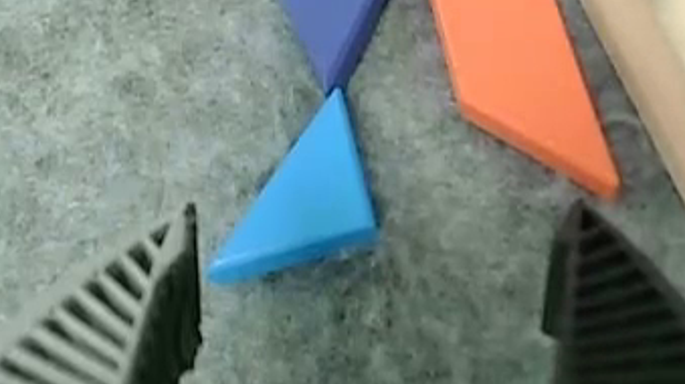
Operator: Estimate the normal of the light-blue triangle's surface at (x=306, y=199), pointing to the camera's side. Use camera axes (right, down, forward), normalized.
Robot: x=-0.19, y=-0.42, z=-0.89
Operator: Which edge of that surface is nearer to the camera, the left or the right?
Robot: the right edge
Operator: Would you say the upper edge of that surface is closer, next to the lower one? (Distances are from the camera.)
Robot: no
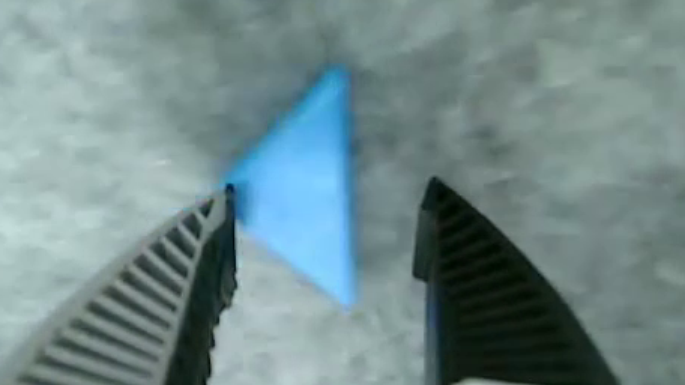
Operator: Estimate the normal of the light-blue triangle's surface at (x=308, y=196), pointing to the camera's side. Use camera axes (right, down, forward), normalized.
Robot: x=0.01, y=0.50, z=-0.87
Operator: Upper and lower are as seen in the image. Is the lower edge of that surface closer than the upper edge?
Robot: no
